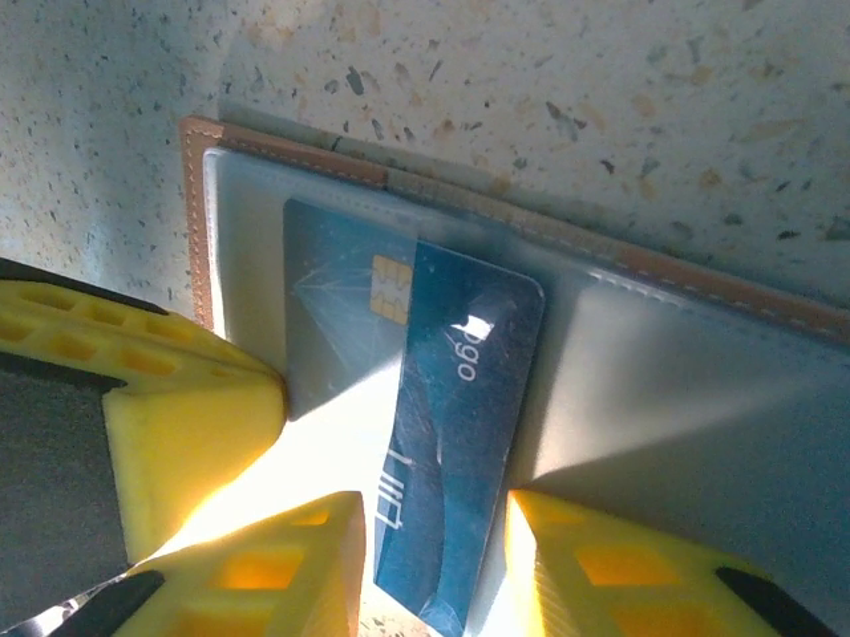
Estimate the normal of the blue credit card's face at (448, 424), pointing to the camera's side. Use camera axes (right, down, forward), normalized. x=-0.56, y=0.33, z=-0.76
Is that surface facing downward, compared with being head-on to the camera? Yep.
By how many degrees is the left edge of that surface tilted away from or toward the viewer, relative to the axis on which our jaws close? Away by 34°.
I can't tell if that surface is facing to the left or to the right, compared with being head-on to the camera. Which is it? Left.
